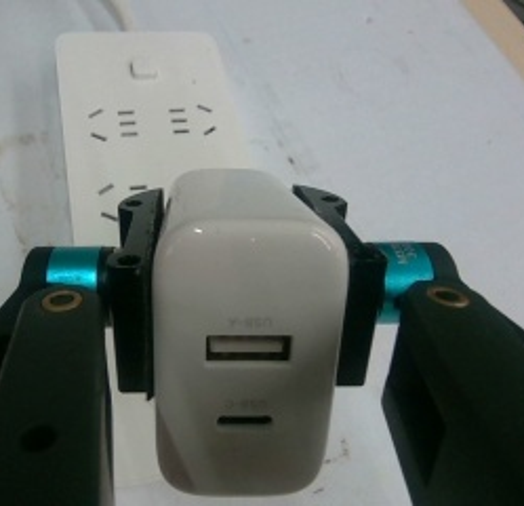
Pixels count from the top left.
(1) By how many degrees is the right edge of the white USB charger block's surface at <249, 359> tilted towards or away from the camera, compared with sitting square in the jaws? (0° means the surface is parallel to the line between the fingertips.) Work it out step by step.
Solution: Normal (right, down, forward): [0.14, 0.29, -0.95]
Line between the fingertips: [0.99, 0.01, 0.16]
Result: towards by 1°
